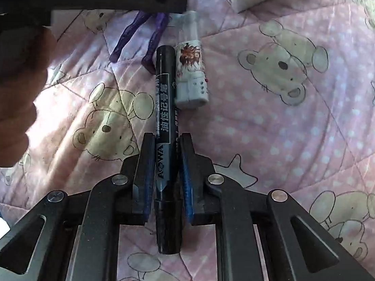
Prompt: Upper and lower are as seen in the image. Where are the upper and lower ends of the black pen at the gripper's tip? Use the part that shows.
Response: <164, 45> and <169, 254>

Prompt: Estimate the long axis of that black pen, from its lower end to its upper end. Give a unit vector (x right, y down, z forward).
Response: [-0.05, -0.98, 0.18]

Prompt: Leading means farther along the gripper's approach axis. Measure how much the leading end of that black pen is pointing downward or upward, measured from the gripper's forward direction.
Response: upward by 49 deg

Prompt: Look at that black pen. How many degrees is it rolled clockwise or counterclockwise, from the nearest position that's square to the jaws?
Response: counterclockwise by 2 deg

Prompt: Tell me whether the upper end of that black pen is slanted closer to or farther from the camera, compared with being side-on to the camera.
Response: farther from the camera

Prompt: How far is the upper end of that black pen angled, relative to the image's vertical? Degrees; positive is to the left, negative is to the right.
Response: 1

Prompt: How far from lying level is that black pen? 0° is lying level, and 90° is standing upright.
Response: 0 deg

